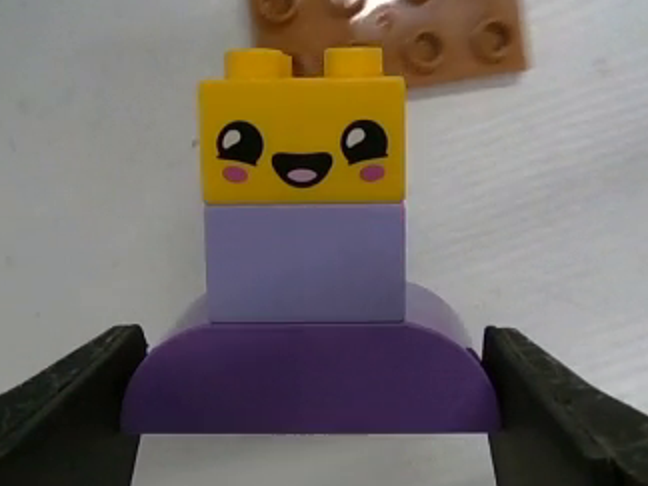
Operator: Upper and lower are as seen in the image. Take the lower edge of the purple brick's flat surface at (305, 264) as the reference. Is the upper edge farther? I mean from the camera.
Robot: No.
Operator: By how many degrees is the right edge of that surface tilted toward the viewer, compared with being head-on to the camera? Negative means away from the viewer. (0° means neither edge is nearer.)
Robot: 4
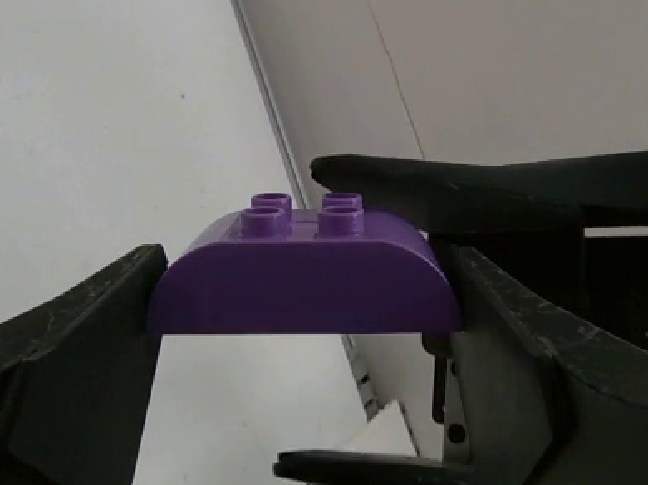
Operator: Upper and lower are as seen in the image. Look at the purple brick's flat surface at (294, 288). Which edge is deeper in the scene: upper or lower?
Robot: Lower.
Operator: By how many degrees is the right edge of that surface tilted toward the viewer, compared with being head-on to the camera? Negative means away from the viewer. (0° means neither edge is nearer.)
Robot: 4
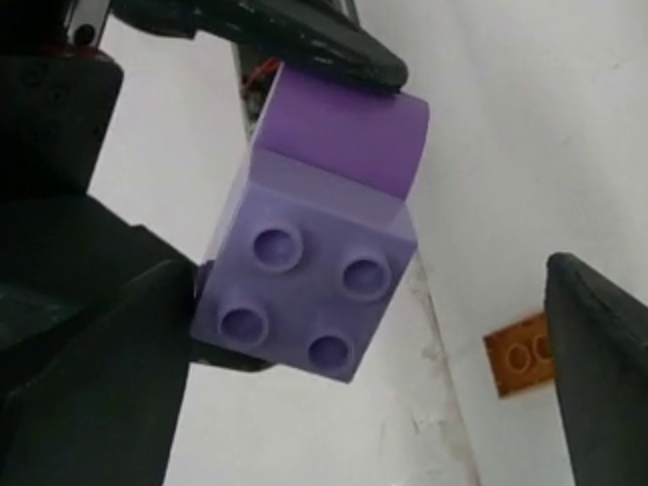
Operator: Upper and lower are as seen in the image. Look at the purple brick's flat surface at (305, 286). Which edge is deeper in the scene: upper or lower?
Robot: Lower.
